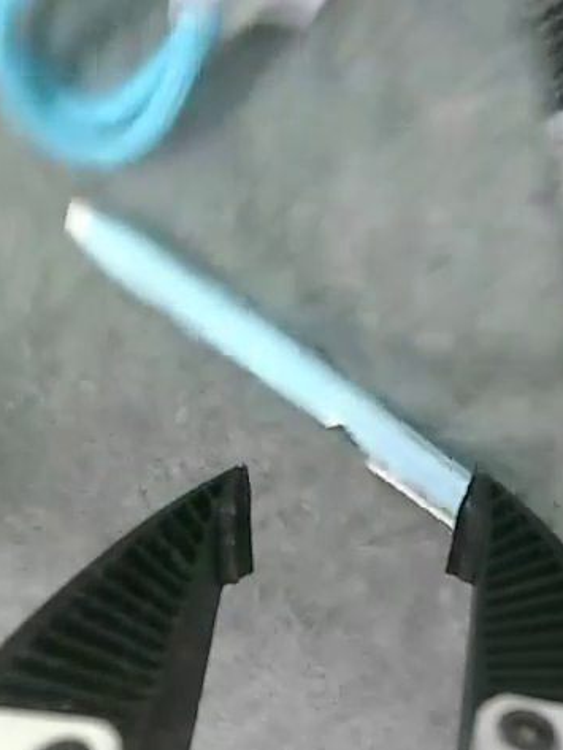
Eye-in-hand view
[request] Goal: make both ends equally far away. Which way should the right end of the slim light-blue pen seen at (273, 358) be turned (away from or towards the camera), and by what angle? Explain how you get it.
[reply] Ends: right (470, 502); left (66, 207)
Axis, left to right (right, down, forward): [0.80, 0.59, 0.09]
Result: Turn it towards the camera by 5°
